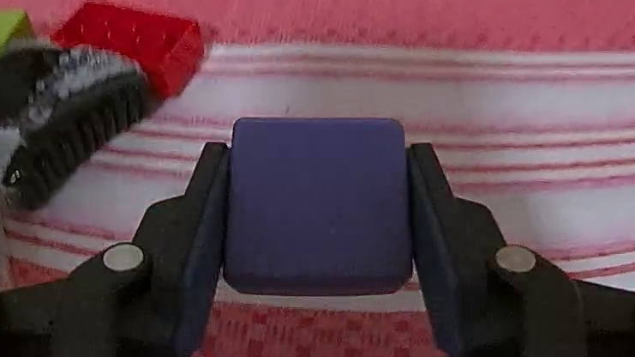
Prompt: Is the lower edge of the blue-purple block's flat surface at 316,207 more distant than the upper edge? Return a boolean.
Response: false

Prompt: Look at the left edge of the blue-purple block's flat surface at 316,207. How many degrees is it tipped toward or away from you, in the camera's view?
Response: away by 3 degrees

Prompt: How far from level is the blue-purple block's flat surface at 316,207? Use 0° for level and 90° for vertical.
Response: 17 degrees

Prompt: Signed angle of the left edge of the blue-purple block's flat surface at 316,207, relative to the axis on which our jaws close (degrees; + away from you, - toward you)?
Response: 3

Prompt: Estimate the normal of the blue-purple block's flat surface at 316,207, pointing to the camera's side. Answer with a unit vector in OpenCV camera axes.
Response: x=-0.04, y=-0.33, z=-0.94

